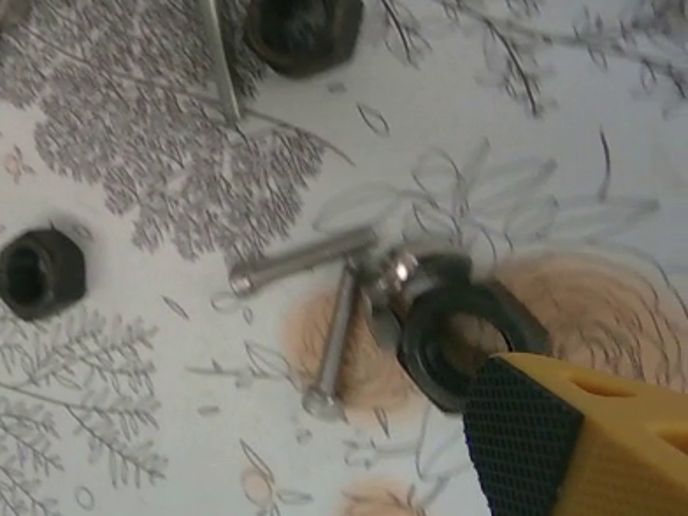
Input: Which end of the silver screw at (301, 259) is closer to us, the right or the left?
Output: the right end
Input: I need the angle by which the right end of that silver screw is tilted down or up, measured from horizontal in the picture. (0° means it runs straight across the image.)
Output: 19° up
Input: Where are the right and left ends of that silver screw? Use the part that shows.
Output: (376, 233) and (229, 284)
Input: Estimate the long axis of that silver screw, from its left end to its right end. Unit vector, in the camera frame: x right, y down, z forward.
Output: [0.90, -0.33, -0.28]
